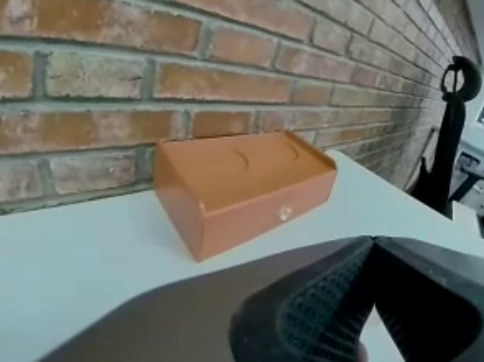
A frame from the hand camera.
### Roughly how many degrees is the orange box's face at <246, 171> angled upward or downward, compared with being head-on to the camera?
56° up

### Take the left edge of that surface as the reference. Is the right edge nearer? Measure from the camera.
no

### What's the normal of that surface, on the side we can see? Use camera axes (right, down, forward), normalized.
x=0.19, y=-0.79, z=-0.58

